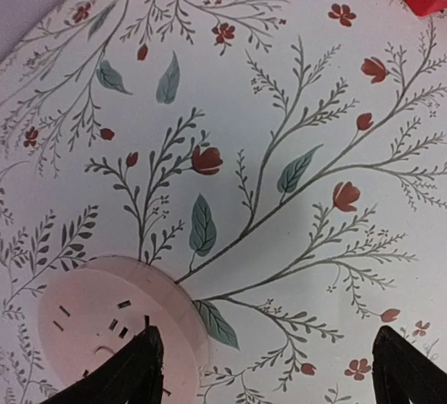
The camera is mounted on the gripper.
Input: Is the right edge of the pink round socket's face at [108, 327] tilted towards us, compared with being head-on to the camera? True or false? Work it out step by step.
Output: Normal (right, down, forward): (-0.14, 0.04, -0.99)
Result: true
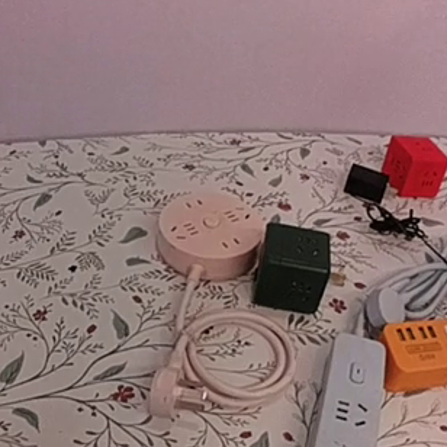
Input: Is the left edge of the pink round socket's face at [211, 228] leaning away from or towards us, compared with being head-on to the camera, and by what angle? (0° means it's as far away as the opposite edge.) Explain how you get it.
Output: Normal (right, down, forward): (0.10, -0.77, -0.63)
Result: towards us by 8 degrees
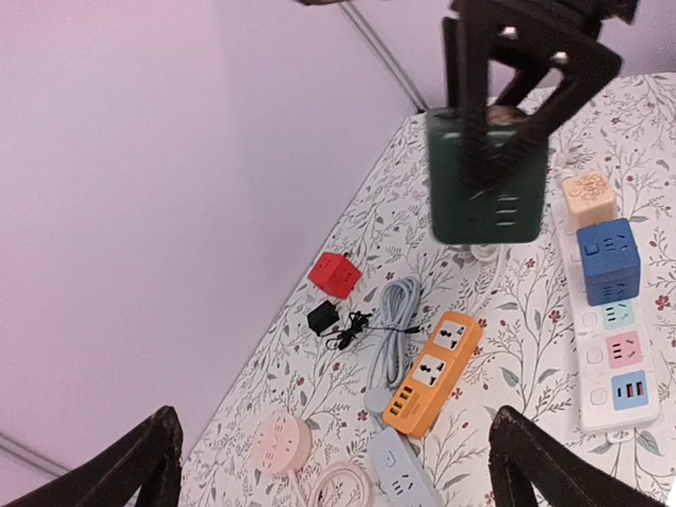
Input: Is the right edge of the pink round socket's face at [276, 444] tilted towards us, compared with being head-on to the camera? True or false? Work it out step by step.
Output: Normal (right, down, forward): (-0.60, -0.59, -0.54)
Result: true
